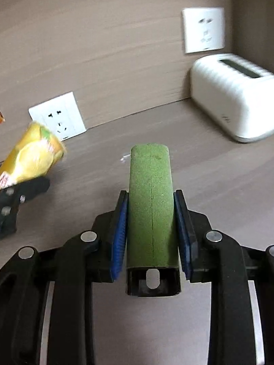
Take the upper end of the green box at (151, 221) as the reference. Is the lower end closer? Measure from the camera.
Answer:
Yep.
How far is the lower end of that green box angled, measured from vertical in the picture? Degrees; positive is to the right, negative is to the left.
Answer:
0
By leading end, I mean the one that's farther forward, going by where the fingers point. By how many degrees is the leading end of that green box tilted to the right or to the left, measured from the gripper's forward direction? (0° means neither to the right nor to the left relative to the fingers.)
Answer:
1 degree to the right.
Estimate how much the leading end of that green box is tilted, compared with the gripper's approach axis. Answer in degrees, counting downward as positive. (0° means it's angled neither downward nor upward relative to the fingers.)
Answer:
-33
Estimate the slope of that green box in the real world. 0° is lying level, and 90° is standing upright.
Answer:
5 degrees.
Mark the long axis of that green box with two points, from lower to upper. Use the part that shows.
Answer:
(151, 297) and (152, 143)
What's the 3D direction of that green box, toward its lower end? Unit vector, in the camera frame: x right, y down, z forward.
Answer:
x=-0.05, y=0.85, z=-0.53
